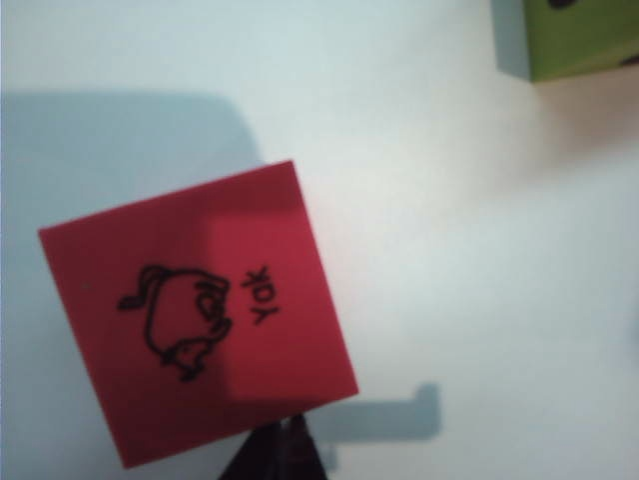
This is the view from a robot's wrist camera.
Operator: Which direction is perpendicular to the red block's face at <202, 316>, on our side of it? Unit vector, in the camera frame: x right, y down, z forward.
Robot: (0.10, 0.12, -0.99)
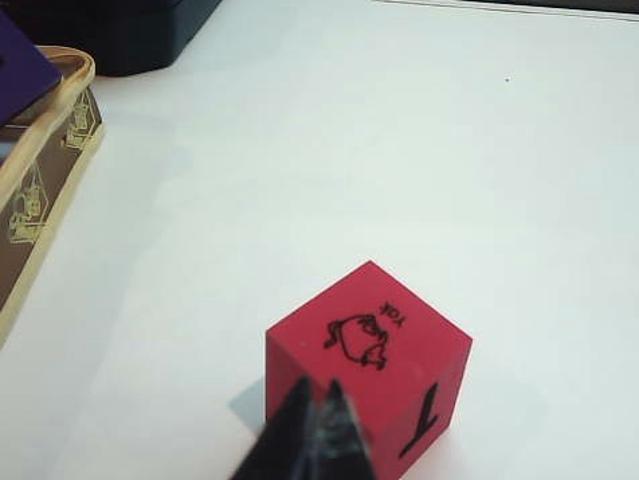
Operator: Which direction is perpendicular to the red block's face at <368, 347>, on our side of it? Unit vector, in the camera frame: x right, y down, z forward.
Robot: (0.04, -0.72, -0.69)
